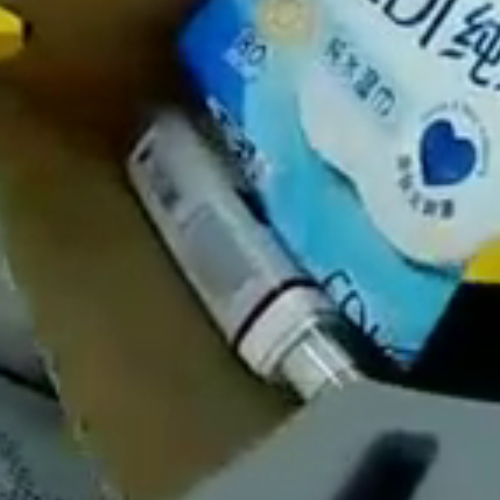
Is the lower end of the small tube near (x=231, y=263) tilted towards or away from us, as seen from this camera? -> Towards.
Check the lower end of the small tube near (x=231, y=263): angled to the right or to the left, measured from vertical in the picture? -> Right.
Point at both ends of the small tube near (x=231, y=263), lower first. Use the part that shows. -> (x=335, y=394) and (x=143, y=122)
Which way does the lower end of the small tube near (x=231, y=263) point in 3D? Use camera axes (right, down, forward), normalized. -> x=0.48, y=0.67, z=-0.56
